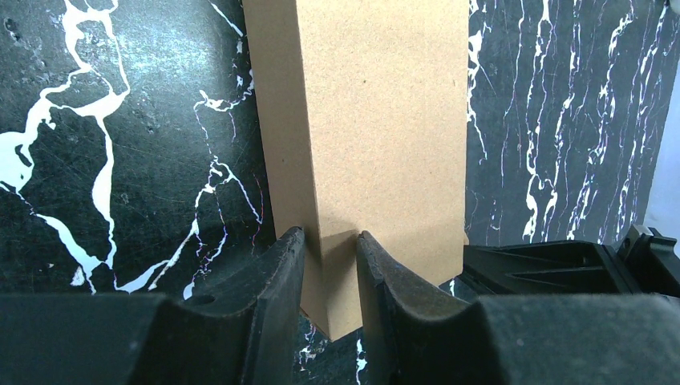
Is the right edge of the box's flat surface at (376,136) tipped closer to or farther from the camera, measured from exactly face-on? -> farther
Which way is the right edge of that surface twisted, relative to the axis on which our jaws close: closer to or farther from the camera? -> farther
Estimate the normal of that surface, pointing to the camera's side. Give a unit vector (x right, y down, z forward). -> [0.55, 0.20, -0.81]
